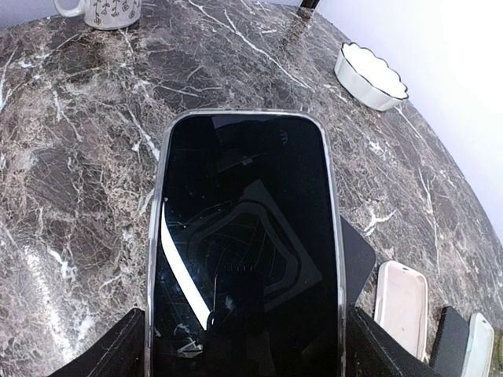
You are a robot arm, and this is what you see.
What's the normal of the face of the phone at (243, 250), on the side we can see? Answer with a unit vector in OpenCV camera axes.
(0.03, -0.40, -0.92)

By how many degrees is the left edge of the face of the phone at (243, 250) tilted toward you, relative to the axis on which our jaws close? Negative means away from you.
1

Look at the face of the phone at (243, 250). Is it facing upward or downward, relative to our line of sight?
upward

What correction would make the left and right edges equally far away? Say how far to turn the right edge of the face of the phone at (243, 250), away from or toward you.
0°

